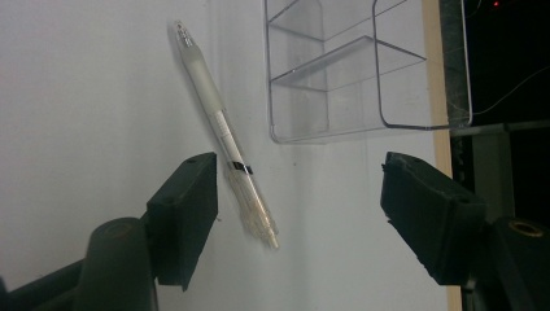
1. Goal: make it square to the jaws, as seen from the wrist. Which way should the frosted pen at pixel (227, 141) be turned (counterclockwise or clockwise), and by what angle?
turn it 19° clockwise
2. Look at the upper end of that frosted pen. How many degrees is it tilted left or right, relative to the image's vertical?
21° left
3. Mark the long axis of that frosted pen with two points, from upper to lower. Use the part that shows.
(180, 21) and (270, 251)
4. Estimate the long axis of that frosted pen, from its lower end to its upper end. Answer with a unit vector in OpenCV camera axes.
(-0.32, -0.92, -0.22)
